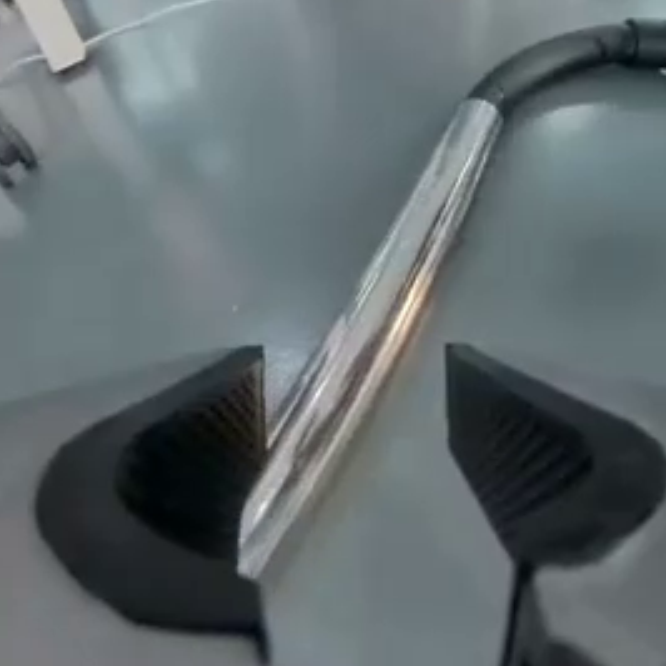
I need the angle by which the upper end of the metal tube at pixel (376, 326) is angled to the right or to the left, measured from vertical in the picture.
28 degrees right.
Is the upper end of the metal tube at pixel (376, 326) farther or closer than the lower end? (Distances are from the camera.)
Farther.
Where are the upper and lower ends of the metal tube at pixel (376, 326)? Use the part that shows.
(484, 101) and (233, 568)
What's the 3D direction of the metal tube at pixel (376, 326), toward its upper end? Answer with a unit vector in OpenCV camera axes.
[0.50, -0.84, 0.20]
